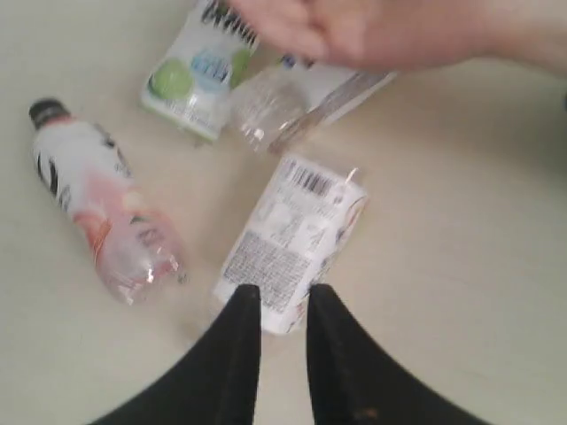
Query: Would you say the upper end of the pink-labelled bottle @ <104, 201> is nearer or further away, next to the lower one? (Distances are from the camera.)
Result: Further away
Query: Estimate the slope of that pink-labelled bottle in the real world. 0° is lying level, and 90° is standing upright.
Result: 0°
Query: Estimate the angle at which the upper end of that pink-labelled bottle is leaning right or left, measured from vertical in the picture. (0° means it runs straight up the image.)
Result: 31° left
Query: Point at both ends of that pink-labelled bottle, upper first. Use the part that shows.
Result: <42, 99> and <160, 294>
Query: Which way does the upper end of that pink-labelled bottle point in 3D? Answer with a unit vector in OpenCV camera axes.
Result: x=-0.58, y=-0.75, z=0.31
